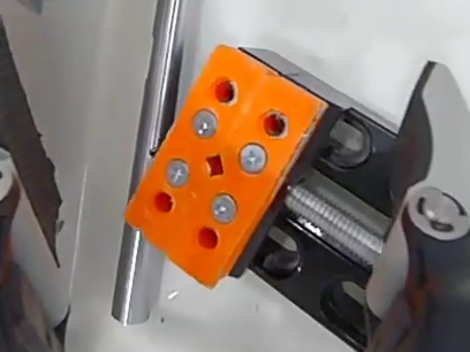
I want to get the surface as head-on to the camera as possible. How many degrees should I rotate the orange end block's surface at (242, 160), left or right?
turn it 18 deg right
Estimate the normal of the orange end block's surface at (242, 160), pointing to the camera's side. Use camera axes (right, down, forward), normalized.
[-0.32, 0.08, -0.94]
